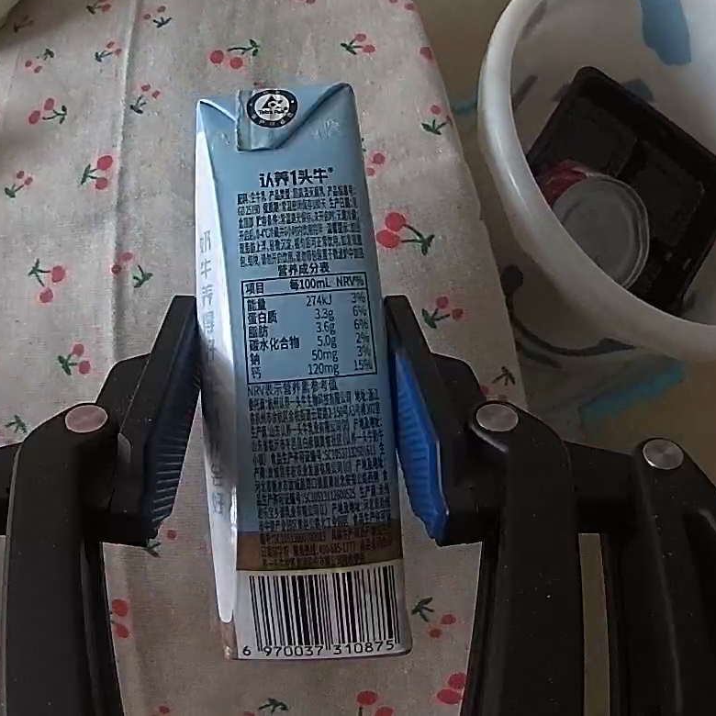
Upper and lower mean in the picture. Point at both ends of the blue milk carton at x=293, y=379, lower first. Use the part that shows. x=313, y=666 and x=276, y=86
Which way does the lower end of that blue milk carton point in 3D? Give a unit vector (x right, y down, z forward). (0.09, 0.99, -0.12)
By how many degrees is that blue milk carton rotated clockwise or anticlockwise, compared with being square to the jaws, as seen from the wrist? 5° anticlockwise
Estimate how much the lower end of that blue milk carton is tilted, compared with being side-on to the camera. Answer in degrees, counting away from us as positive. -7
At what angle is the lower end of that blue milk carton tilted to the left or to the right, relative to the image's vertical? 4° right
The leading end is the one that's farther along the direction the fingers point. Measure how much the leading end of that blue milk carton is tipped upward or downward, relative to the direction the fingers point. 49° up
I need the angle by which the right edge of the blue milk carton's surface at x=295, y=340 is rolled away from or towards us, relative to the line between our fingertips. 0°
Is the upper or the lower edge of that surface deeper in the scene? Upper
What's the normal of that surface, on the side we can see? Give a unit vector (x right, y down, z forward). (0.12, -0.13, -0.98)
